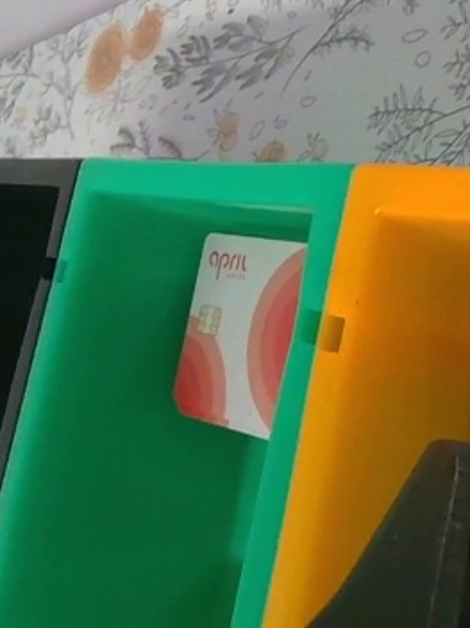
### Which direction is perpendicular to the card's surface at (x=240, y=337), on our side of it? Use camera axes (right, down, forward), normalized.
(-0.80, -0.10, -0.60)

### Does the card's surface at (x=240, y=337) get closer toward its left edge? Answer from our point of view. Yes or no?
No.

